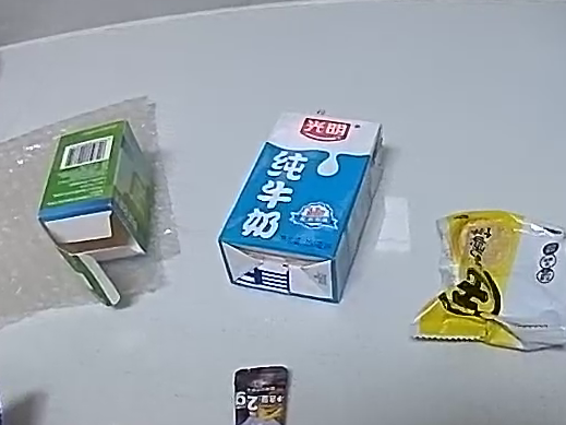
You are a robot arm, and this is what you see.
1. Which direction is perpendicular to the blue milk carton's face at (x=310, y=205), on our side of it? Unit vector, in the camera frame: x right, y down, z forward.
[-0.15, -0.68, -0.72]
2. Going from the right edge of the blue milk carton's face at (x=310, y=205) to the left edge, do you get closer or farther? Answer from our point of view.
farther
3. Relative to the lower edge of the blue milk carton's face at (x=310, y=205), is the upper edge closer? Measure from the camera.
no
